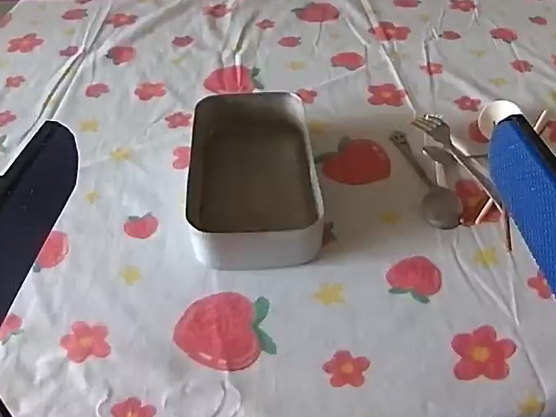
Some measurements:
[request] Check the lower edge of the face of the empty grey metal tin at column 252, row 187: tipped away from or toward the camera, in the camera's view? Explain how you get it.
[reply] Normal (right, down, forward): [-0.02, -0.66, -0.75]
Result: Toward.
